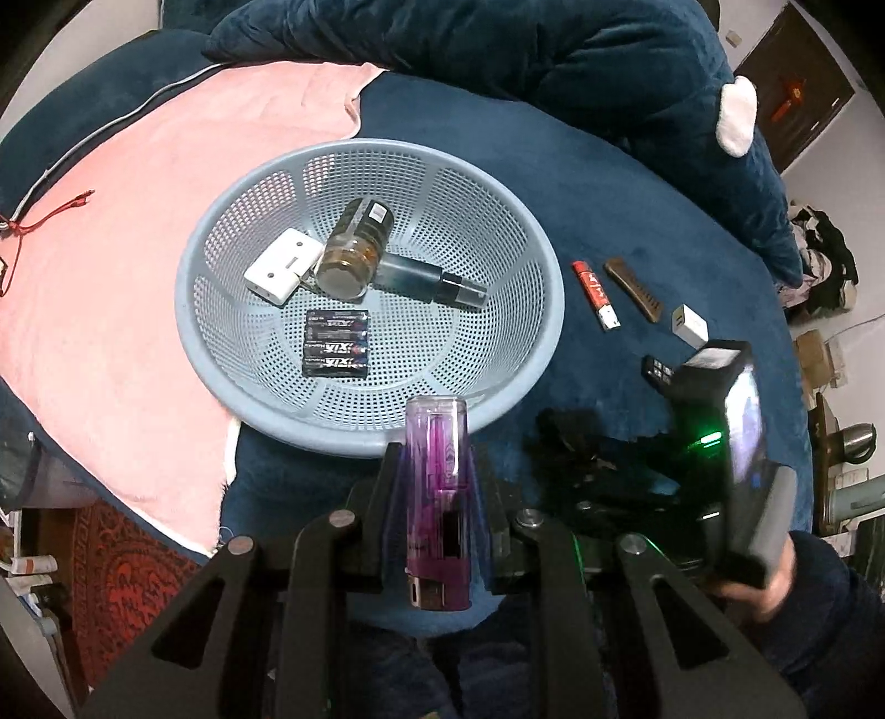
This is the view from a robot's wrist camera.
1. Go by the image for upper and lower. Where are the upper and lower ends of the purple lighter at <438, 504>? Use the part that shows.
<439, 396> and <437, 611>
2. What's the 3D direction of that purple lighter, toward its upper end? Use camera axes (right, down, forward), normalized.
[0.01, -0.94, 0.35]
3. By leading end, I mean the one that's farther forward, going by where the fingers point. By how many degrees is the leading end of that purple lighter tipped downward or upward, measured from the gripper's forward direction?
56 deg up.
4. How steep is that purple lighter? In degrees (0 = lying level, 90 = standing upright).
4 deg.
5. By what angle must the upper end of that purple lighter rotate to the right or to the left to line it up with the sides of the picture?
0 deg.
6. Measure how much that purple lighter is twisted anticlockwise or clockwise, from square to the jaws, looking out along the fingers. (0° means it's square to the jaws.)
0 deg.
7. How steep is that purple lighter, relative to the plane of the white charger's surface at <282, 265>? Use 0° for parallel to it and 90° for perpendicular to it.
3 deg.
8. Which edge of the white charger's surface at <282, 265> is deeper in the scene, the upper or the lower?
Upper.
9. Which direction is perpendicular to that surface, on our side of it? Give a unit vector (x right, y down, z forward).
[0.38, -0.37, -0.85]
